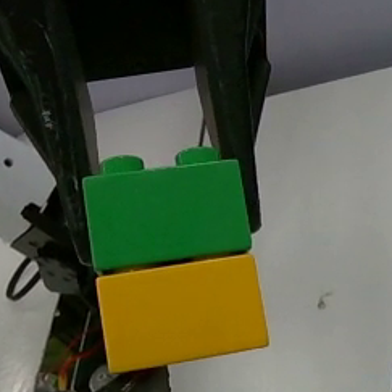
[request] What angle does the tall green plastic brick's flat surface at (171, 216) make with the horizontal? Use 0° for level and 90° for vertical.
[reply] 38 degrees
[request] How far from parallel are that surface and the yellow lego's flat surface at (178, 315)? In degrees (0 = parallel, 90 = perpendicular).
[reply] 2 degrees
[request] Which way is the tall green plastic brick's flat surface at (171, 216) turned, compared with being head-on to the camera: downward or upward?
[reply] upward
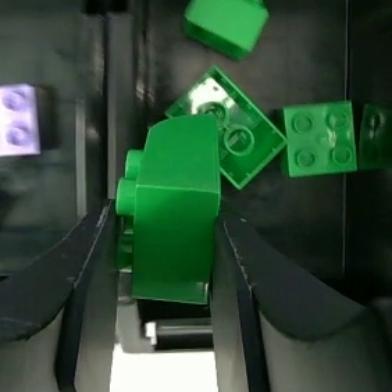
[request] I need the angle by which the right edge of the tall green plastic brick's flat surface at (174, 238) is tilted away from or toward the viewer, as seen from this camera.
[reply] toward the viewer by 4 degrees
